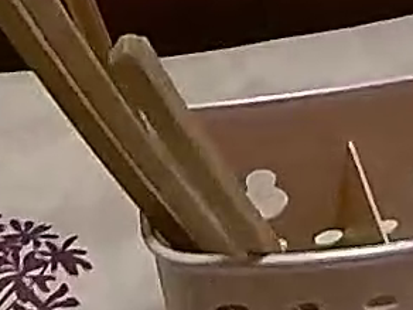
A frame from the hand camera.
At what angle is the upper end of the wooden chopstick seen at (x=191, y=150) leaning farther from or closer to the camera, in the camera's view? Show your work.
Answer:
Ends: upper (x=114, y=42); lower (x=272, y=255)
Axis, lower to upper (right, down, forward): (-0.48, -0.69, -0.54)
Result: 33 degrees closer
